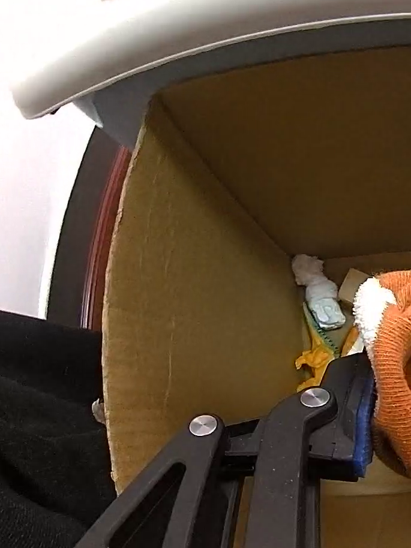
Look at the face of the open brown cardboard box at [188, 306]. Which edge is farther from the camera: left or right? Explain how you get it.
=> Normal (right, down, forward): x=0.86, y=-0.08, z=-0.50
Result: right
